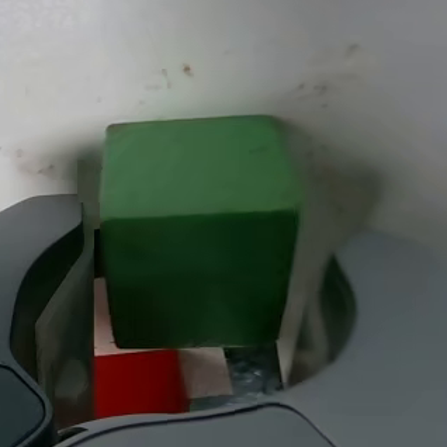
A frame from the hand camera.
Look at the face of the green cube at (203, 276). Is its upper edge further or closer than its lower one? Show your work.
Normal (right, down, forward): x=0.14, y=0.51, z=-0.85
Result: closer
